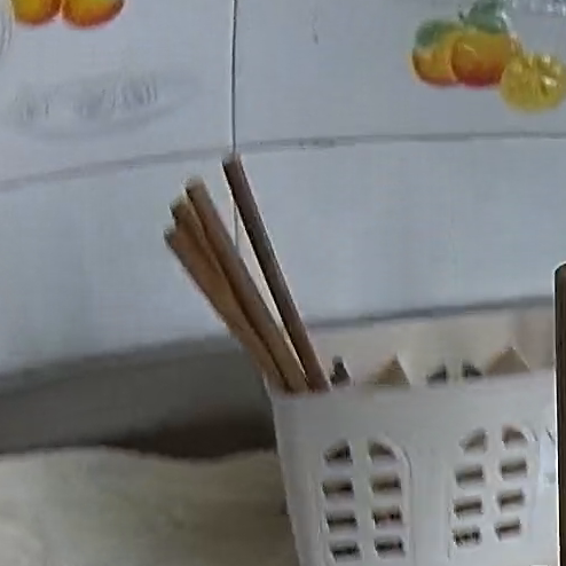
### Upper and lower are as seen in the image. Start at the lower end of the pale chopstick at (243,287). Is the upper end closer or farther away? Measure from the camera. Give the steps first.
Ends: upper (188,180); lower (303,392)
Axis, lower to upper (right, down, forward): (-0.42, -0.77, -0.48)
Result: closer

